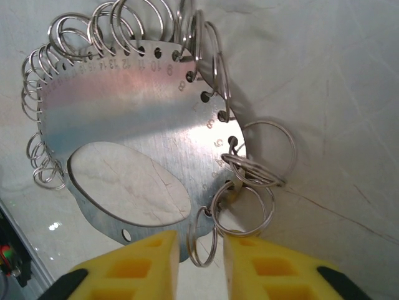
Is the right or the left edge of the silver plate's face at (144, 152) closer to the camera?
the right edge

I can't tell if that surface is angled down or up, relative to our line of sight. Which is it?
down

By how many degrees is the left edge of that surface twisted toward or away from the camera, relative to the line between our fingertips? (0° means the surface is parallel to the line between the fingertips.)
away from the camera by 35 deg

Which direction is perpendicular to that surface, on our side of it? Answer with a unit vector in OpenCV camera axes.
(-0.57, 0.25, -0.78)

